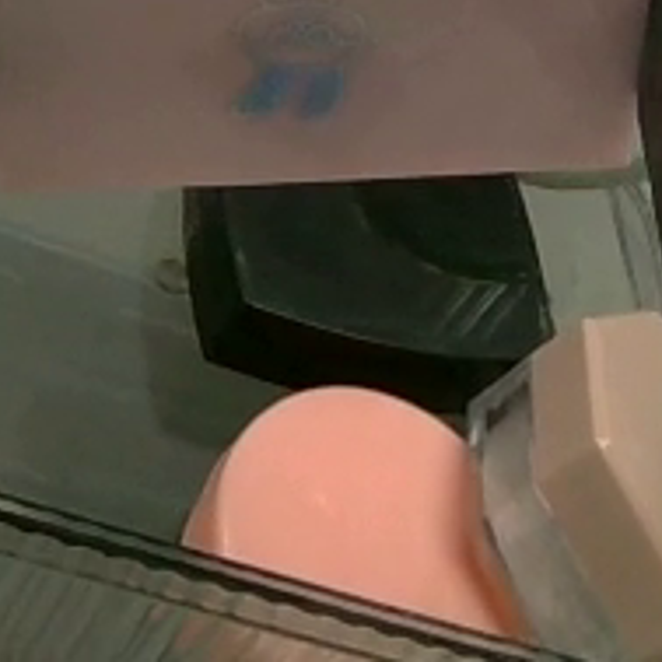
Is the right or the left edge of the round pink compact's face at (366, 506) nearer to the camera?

left

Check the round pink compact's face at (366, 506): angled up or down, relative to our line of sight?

up

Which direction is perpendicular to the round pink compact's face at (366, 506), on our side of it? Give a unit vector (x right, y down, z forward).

[0.33, -0.59, -0.74]

